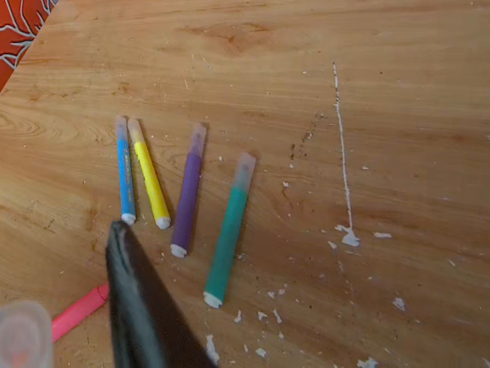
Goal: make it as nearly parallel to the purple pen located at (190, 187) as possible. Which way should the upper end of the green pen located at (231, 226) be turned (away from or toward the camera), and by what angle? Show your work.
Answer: Ends: upper (249, 153); lower (211, 306)
Axis, lower to upper (right, down, forward): x=0.28, y=-0.87, z=0.40
Other ends: upper (200, 123); lower (178, 257)
Other axis, lower to upper: x=0.14, y=-0.89, z=0.43
Result: Turn it 2 degrees away from the camera
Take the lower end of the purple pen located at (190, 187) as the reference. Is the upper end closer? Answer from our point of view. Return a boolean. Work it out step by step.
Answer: Ends: upper (200, 123); lower (178, 257)
Axis, lower to upper (right, down, forward): x=0.14, y=-0.89, z=0.43
Result: False
